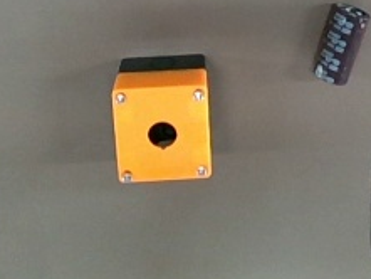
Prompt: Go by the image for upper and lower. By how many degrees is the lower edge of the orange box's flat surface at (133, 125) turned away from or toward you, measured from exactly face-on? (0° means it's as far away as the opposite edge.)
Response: Away from me by 28°.

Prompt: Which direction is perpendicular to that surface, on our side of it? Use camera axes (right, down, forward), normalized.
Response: [-0.03, 0.48, -0.88]

